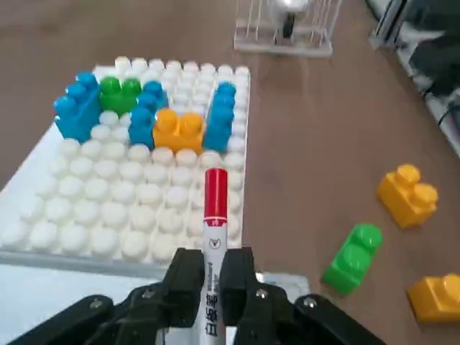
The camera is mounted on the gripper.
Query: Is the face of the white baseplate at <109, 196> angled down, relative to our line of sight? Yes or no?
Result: No
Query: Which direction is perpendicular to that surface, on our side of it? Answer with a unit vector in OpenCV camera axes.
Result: [0.04, -0.65, -0.76]
